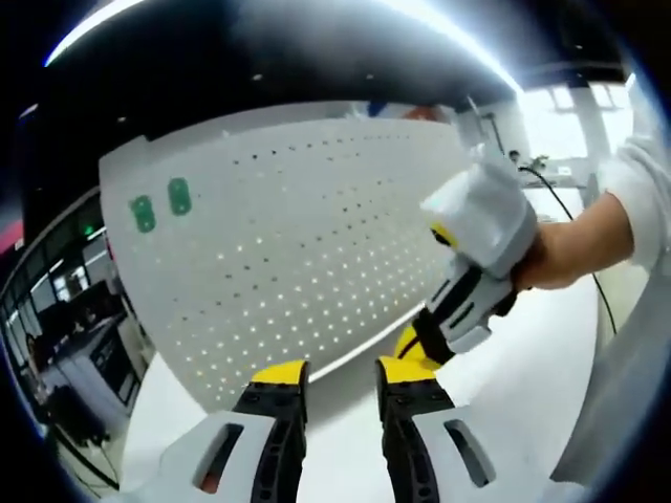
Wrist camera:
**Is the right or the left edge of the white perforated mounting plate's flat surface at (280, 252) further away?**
the right edge

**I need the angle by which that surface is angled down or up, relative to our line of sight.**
4 deg down

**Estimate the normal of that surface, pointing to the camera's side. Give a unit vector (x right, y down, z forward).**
[0.48, 0.07, -0.87]

